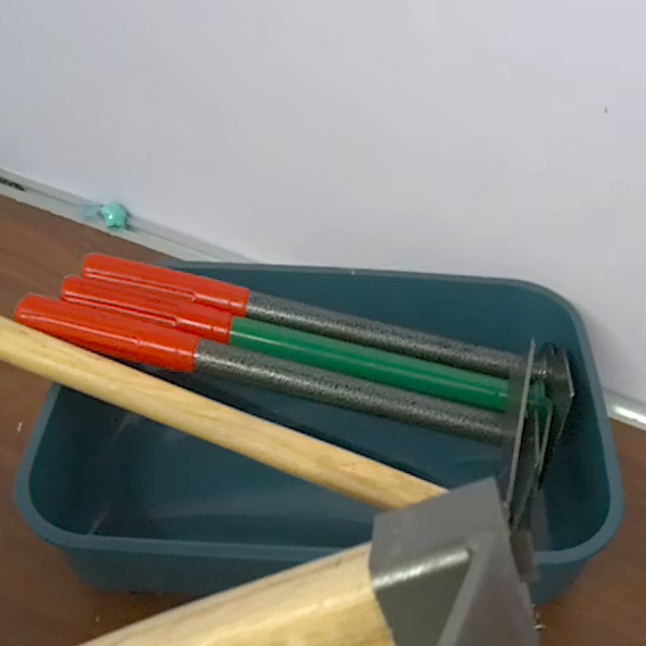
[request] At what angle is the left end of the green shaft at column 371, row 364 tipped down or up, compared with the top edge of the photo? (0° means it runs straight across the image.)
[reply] Up by 13 degrees
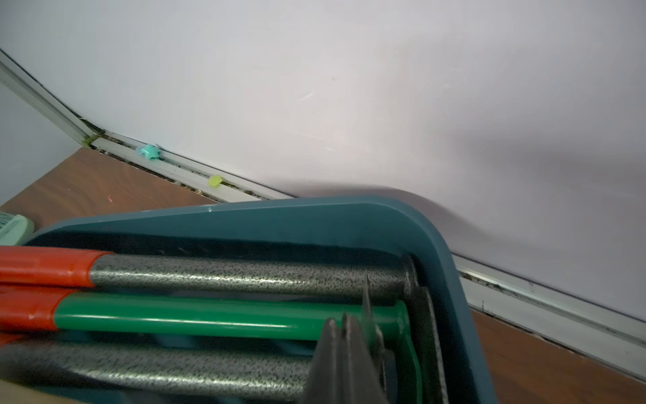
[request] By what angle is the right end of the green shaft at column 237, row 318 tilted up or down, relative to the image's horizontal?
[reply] Down by 1 degree
